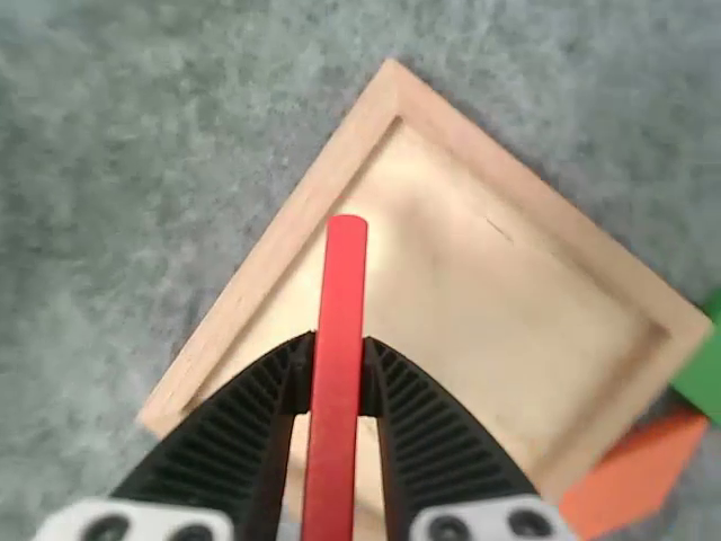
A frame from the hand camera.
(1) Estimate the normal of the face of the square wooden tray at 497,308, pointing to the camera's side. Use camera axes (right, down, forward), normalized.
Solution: x=0.03, y=0.29, z=-0.96
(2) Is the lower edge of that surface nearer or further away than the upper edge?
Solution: Further away.
